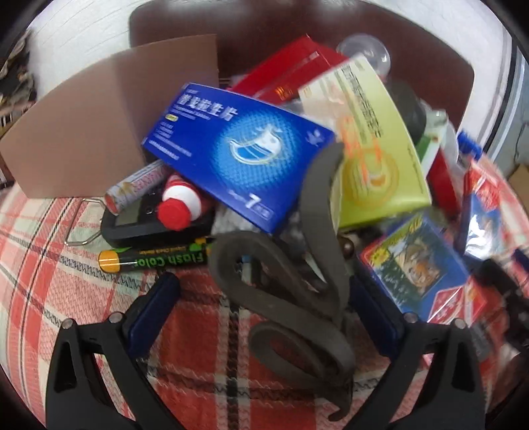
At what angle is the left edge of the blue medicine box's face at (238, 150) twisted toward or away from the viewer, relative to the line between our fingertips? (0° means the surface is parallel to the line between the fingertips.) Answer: 15° away from the viewer
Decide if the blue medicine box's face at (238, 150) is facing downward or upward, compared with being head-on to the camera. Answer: upward
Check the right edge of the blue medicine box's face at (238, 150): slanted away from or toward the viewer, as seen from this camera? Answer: toward the viewer
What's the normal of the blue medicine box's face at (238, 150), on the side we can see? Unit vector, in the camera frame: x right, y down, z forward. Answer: x=-0.25, y=-0.20, z=-0.95
